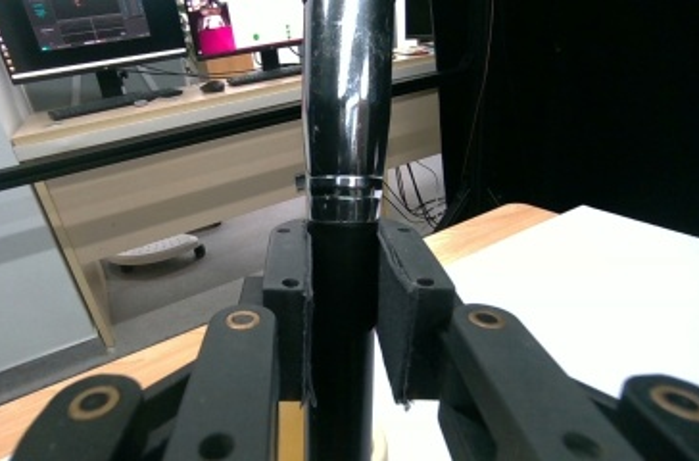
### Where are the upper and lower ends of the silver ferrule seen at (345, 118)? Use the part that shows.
(348, 0) and (343, 222)

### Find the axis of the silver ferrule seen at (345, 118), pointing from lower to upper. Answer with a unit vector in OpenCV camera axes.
x=0.03, y=-0.98, z=-0.21

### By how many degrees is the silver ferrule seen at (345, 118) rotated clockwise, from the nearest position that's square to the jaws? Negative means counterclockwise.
0

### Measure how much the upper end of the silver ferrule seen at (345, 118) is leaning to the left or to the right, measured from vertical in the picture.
to the right by 1 deg

